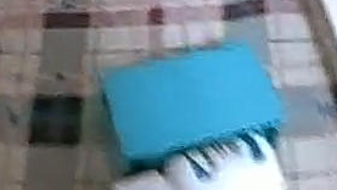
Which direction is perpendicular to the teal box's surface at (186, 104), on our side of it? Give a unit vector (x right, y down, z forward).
(0.09, -0.59, -0.81)
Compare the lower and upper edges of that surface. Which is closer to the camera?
lower
